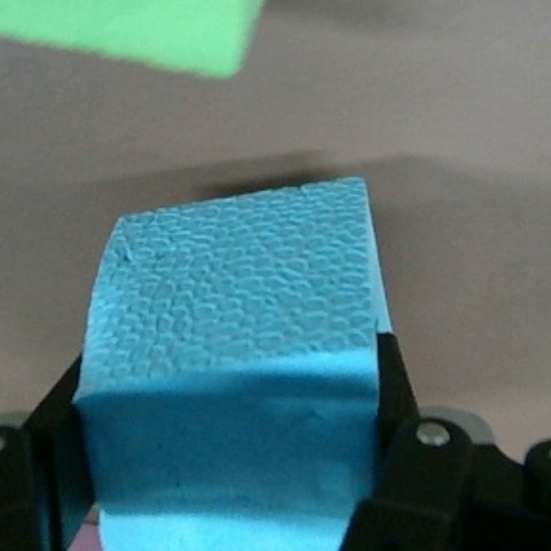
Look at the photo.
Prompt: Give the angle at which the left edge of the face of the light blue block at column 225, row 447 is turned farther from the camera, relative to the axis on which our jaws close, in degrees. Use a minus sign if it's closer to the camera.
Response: 1

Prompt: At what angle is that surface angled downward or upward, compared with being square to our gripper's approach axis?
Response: 9 deg down.

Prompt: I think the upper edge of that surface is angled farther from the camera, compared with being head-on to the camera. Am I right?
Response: No.

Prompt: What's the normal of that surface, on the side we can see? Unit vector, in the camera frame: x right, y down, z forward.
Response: x=-0.02, y=0.48, z=-0.87

